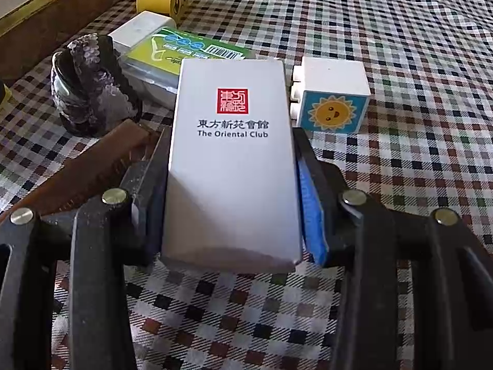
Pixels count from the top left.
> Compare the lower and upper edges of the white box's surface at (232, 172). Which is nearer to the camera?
lower
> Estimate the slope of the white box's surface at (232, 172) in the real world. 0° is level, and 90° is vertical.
14 degrees
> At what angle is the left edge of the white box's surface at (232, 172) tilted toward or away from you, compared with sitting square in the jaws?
away by 1 degree
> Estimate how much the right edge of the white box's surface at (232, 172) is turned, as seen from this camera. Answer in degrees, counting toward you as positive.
0
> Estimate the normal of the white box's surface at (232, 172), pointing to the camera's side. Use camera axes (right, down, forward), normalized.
x=0.04, y=-0.30, z=-0.95
